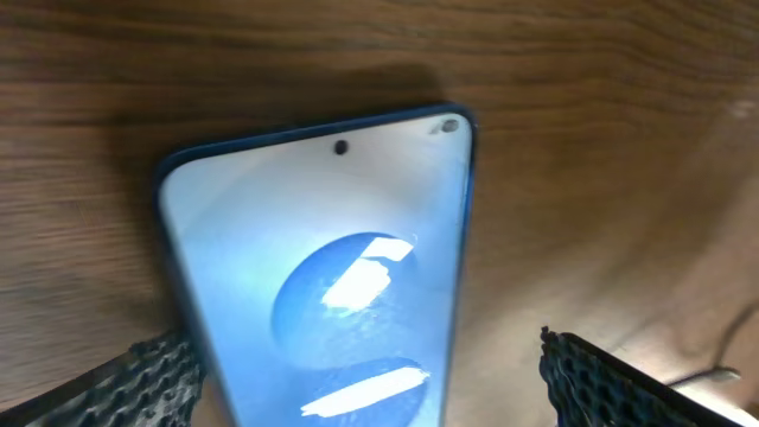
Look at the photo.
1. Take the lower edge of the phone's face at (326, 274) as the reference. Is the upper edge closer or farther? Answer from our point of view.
closer
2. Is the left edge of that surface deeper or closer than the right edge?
closer
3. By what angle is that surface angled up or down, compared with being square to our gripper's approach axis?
down by 2 degrees
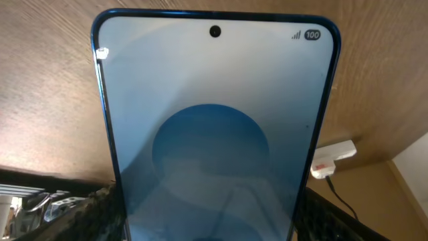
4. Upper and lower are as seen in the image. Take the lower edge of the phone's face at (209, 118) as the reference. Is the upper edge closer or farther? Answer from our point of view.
closer
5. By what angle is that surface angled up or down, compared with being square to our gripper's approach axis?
up by 1 degree
